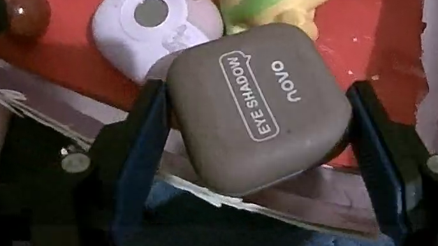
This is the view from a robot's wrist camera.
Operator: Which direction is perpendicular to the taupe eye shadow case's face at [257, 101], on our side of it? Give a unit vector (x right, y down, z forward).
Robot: [-0.10, -0.39, -0.92]
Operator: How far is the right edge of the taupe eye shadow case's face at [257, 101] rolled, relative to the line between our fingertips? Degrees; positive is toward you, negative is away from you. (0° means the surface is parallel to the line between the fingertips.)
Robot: 1
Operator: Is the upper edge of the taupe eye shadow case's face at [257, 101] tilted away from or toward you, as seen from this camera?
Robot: away from me
